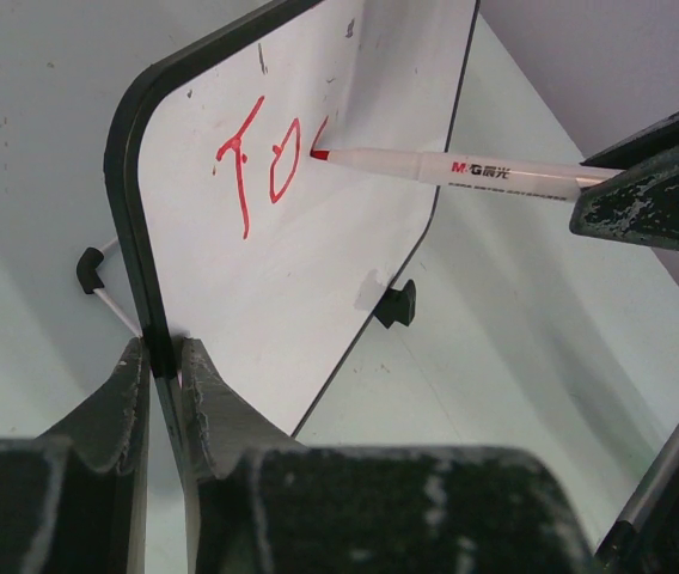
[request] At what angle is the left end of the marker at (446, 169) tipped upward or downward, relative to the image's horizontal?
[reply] 7 degrees upward
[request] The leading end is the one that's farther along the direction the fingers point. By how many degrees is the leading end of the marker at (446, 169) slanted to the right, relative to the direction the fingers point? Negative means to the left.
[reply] -59
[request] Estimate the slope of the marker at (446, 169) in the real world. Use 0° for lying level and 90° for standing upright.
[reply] 40 degrees
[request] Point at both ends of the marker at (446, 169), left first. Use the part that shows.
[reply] (311, 152) and (614, 190)
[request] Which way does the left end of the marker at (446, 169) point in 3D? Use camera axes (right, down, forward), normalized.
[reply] (-0.95, -0.24, 0.21)
